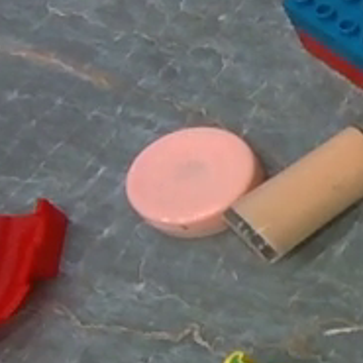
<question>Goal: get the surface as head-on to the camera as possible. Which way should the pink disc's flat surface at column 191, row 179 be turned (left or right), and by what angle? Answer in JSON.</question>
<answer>{"turn": "right", "degrees": 24}</answer>
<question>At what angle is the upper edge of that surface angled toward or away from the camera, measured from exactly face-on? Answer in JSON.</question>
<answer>{"direction": "away", "degrees": 31}</answer>
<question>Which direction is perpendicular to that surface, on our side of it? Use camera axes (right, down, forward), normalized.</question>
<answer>(-0.36, -0.49, -0.80)</answer>
